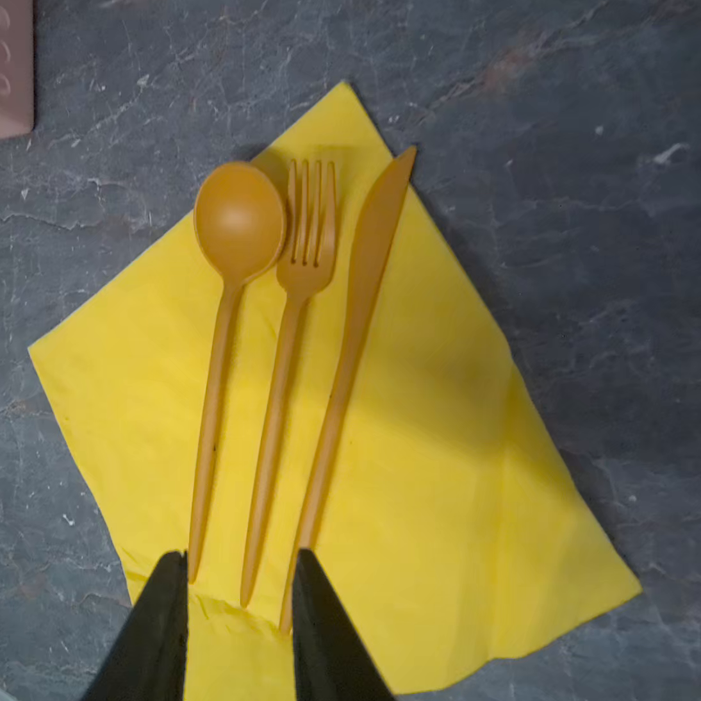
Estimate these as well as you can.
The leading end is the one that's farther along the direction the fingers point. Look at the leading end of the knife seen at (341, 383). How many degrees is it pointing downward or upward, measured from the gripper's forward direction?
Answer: Upward by 70 degrees.
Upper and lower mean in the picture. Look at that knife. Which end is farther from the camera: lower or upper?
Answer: The lower end.
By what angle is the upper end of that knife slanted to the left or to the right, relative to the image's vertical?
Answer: To the right by 13 degrees.
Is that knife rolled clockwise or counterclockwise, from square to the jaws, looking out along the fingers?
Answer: Clockwise.
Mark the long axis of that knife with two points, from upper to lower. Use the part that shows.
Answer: (397, 143) and (282, 632)
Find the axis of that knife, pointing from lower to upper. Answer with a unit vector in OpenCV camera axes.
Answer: x=0.24, y=-0.97, z=-0.08
